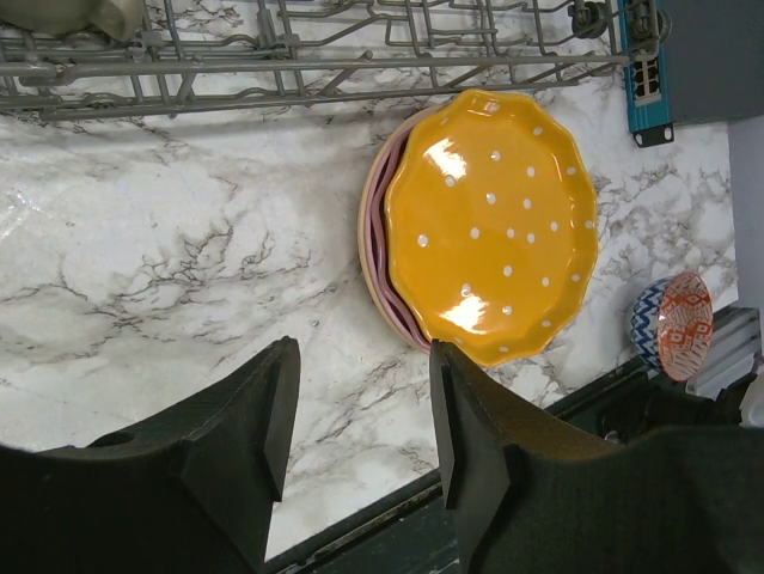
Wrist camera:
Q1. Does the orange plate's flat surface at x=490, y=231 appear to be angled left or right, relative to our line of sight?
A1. right

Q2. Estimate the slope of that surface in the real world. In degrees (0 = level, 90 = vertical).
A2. 5 deg

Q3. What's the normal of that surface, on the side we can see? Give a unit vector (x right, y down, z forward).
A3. [0.46, 0.06, -0.88]

